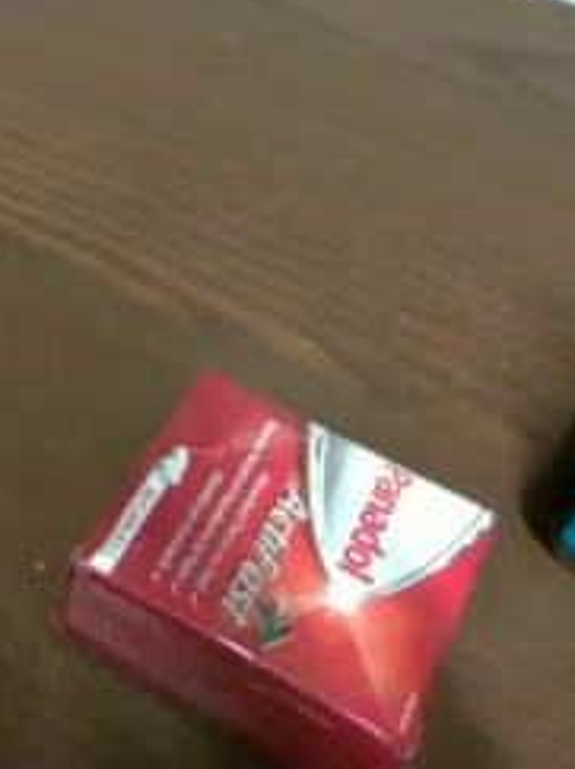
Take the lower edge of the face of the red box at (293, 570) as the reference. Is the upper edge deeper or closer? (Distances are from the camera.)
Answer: deeper
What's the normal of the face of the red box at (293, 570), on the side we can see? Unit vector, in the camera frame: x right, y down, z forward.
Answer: [0.22, -0.61, -0.76]
